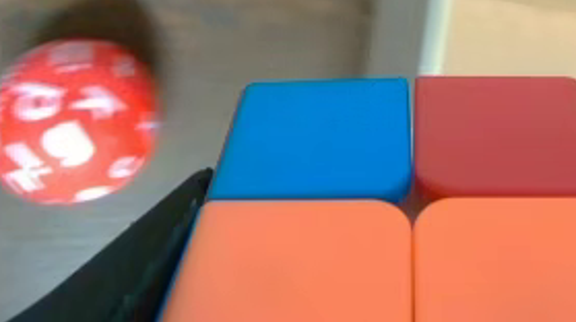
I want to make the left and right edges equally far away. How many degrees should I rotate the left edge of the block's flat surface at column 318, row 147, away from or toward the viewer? Turn it toward the viewer by 8 degrees.
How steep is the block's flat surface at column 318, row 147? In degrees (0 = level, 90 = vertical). 55 degrees.
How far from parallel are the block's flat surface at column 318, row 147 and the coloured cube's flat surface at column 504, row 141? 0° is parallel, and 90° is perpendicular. 3 degrees.
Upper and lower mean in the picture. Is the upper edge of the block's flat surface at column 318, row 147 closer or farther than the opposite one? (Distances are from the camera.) Farther.
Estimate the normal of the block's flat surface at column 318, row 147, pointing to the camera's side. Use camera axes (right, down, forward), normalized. (-0.13, -0.70, -0.70)
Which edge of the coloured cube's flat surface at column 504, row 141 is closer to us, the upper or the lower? Lower.
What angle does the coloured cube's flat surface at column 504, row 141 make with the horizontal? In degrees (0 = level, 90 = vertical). 55 degrees.
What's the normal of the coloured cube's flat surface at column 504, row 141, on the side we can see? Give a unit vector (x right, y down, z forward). (-0.08, -0.71, -0.70)
